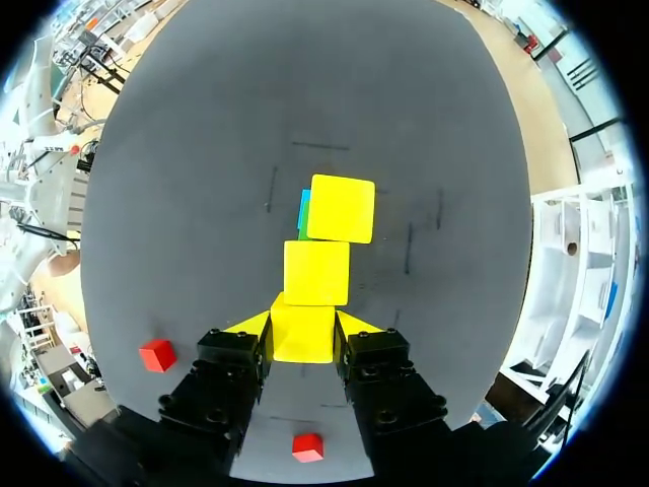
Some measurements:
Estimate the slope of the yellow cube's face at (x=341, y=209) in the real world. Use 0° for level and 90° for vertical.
3 degrees
